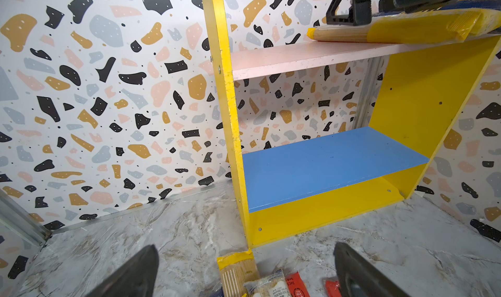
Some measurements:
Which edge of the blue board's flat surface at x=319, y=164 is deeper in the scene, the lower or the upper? Upper.
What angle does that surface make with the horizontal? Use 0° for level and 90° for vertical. 1 degree.
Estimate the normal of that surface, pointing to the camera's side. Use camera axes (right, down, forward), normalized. [-0.07, -0.83, -0.55]
